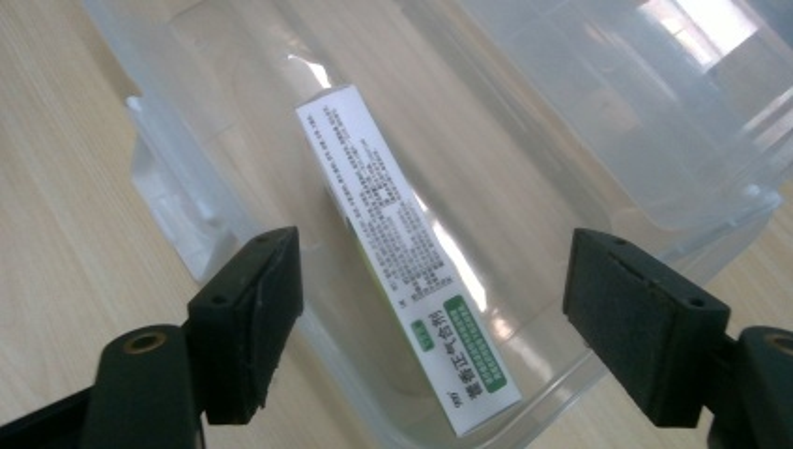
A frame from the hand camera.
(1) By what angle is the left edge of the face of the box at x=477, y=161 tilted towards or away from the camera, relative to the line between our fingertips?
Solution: towards by 3 deg
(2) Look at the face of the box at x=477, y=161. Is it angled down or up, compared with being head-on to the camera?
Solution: up
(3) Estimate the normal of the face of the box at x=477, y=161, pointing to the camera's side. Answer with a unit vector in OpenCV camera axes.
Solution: (0.06, -0.22, -0.97)
